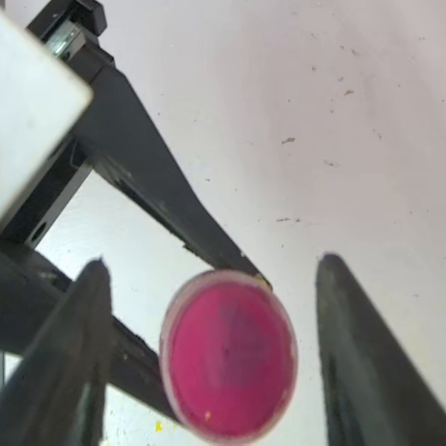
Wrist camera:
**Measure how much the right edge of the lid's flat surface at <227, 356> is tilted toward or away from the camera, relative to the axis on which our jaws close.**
7 degrees away from the camera

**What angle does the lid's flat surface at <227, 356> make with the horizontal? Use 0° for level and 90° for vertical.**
18 degrees

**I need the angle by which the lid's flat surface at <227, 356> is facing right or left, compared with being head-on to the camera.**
8 degrees right

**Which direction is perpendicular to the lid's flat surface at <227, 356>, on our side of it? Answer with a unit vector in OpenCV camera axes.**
[0.13, 0.06, -0.99]

